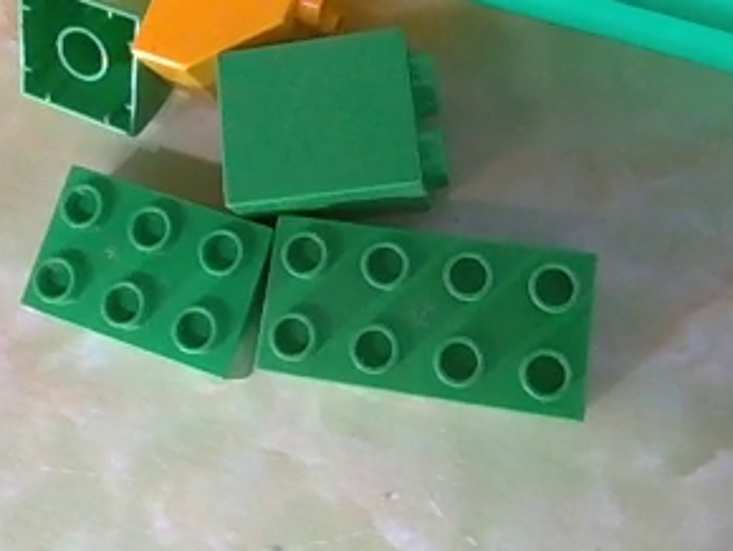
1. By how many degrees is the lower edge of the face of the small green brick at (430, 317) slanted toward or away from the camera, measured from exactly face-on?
toward by 4 degrees
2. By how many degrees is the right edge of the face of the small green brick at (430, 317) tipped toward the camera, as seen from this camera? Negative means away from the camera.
4
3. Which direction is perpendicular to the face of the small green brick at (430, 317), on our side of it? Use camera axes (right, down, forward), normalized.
x=-0.13, y=-0.11, z=-0.99
